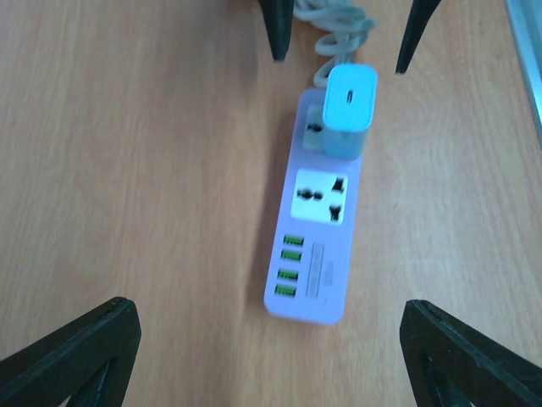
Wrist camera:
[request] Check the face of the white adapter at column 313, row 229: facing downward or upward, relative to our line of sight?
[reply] Up
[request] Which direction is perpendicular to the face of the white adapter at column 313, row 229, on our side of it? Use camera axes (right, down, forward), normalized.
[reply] x=-0.06, y=-0.27, z=-0.96
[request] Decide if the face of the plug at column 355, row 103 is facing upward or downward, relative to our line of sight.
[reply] Up
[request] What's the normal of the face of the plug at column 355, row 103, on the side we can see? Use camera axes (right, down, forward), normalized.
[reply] x=-0.15, y=-0.25, z=-0.96
